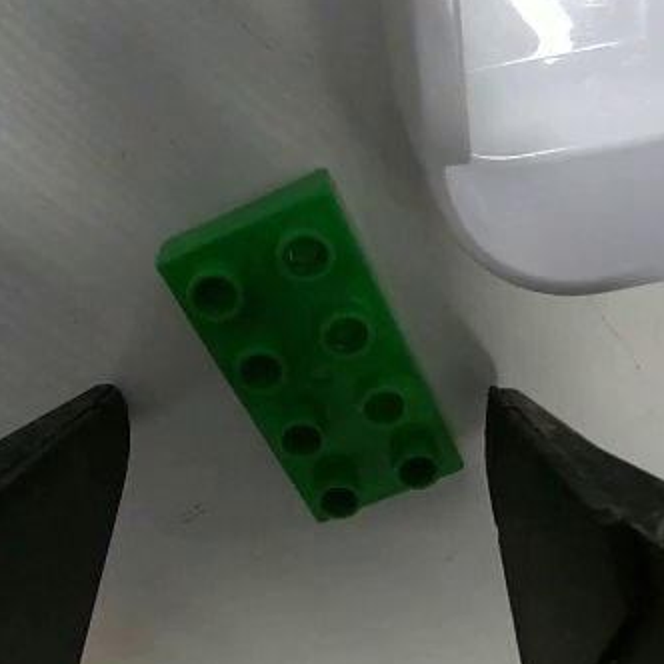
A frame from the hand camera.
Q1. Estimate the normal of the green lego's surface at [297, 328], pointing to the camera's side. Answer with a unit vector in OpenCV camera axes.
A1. (0.04, 0.50, -0.87)

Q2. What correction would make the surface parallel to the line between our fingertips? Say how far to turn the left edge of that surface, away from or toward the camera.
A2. Turn it 3 degrees away from the camera.

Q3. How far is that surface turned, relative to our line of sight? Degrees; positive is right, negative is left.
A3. 0

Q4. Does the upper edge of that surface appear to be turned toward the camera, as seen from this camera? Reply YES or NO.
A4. YES

